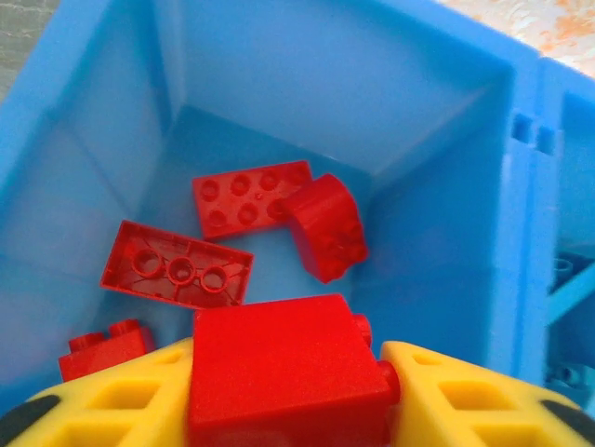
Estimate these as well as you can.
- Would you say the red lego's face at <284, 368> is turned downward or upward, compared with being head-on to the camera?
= upward
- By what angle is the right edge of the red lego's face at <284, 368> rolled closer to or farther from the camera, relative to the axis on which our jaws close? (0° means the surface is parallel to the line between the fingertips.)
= 3° farther from the camera
